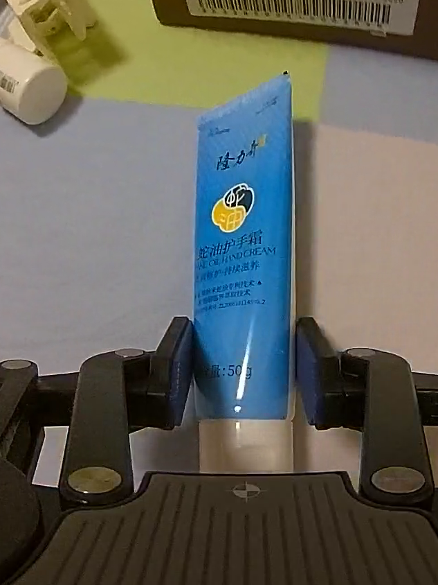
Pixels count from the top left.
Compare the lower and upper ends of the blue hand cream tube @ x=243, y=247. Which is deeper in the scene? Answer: upper
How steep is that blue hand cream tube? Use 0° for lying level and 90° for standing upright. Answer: 3°
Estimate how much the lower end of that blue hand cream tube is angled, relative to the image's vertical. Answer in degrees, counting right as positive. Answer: 0
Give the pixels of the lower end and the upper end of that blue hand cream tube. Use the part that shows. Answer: x=244, y=422 and x=243, y=72
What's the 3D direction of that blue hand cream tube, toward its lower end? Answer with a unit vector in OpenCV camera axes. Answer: [-0.01, 0.98, -0.21]
